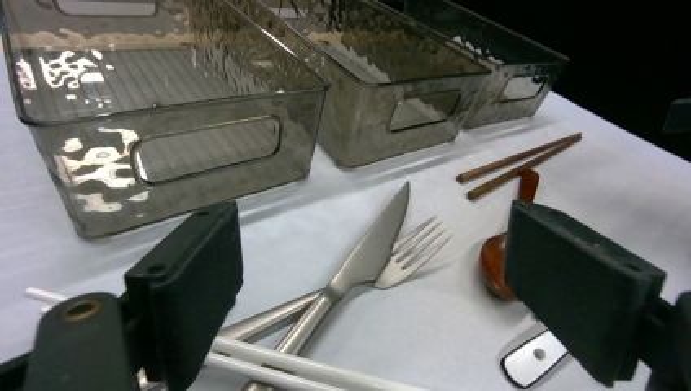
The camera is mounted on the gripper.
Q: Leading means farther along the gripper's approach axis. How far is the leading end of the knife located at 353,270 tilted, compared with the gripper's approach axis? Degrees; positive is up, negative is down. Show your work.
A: Ends: upper 417,190; lower 283,356
Axis, lower to upper (right, down, forward): [0.53, -0.50, 0.68]
Fingers: [0.00, -0.30, 0.95]
Result: 19
